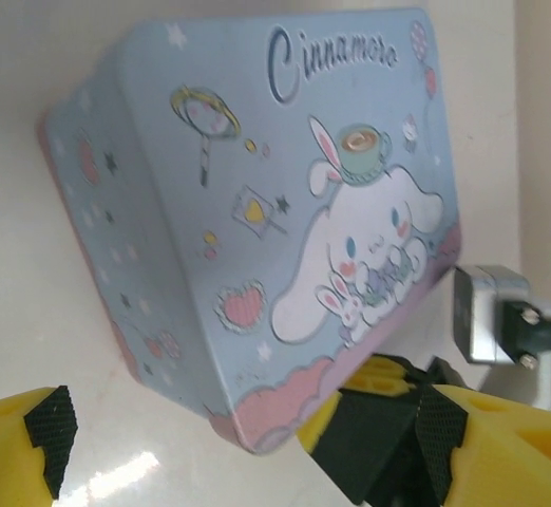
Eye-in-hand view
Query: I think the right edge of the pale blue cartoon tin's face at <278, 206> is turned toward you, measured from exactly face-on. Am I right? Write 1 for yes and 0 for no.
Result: 0
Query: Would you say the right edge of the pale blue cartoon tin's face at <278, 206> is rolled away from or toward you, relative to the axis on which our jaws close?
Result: Away
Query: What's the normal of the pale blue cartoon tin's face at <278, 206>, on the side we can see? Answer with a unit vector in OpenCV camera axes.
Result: [0.71, 0.03, -0.70]
